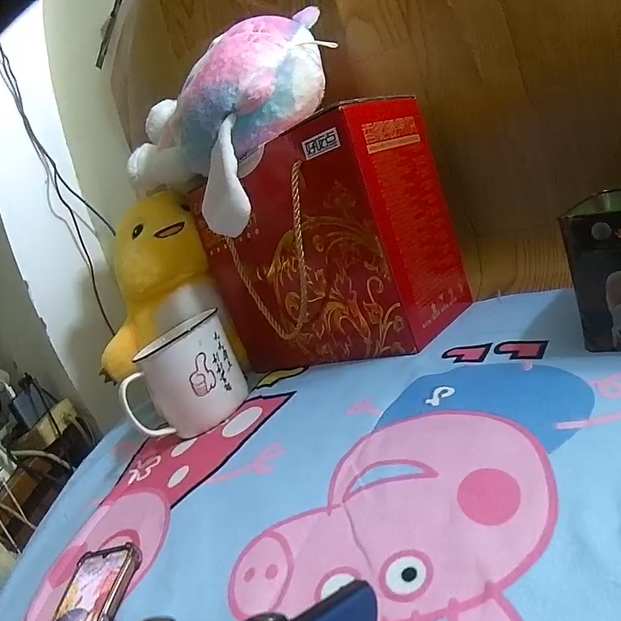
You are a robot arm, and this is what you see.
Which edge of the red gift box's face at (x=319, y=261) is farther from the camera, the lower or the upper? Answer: lower
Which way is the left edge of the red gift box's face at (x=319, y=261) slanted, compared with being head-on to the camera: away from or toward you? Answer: away
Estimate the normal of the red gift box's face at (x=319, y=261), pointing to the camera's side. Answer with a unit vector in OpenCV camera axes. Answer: x=-0.61, y=0.41, z=-0.67
